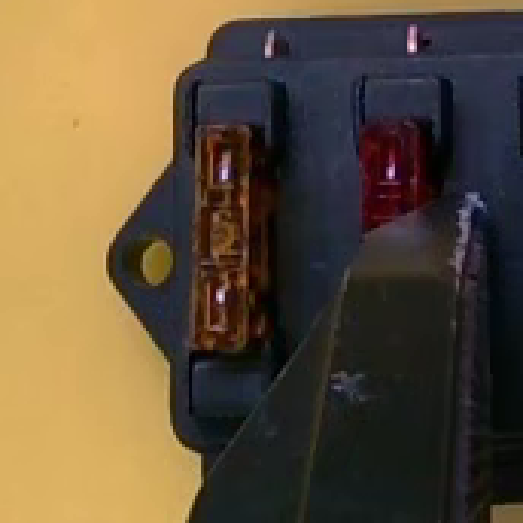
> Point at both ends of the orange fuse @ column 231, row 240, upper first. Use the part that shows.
column 236, row 125 and column 226, row 357
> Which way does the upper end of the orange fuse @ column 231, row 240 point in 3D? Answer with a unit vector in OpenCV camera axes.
(0.03, -1.00, 0.06)
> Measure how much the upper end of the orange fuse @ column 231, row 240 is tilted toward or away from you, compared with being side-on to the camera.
Away from me by 4°
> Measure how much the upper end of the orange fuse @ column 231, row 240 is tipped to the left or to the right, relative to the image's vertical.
To the right by 2°
